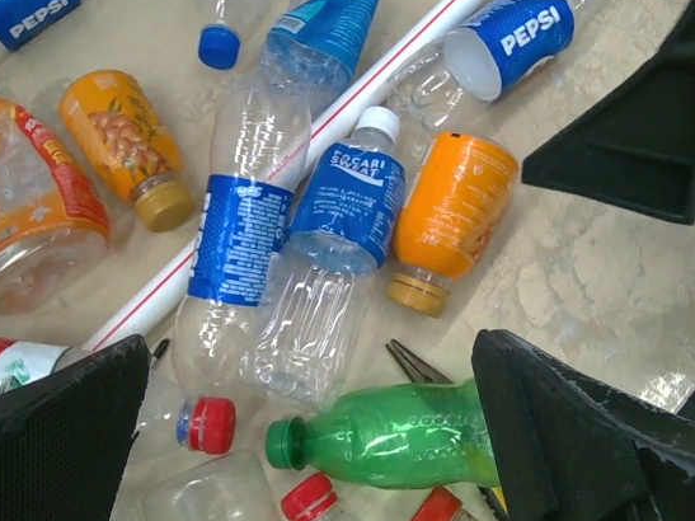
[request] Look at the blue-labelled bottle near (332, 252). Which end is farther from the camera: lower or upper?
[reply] upper
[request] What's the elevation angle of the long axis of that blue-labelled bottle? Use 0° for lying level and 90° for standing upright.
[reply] 4 degrees
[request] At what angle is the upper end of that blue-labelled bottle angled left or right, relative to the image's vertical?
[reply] right by 19 degrees
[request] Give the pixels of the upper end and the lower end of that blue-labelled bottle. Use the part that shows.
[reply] (381, 107) and (283, 399)
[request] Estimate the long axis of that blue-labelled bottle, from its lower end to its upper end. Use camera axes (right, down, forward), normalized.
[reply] x=0.30, y=-0.91, z=0.29
